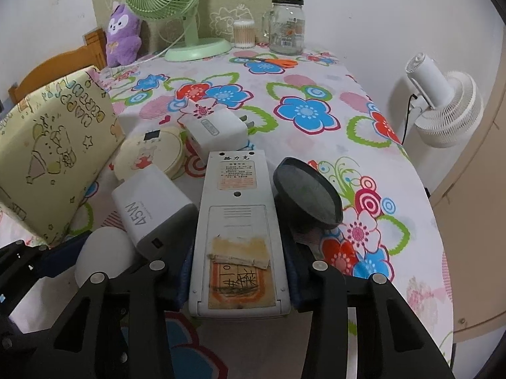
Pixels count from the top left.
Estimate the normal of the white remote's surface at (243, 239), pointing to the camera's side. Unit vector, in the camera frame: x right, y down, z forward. x=0.00, y=-0.73, z=-0.69
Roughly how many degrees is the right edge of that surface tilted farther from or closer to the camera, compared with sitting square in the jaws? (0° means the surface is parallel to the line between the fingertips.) 3 deg closer
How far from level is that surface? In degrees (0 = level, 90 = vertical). 10 deg
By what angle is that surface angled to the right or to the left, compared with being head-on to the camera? 2 deg left
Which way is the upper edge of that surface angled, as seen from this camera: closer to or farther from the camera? Farther
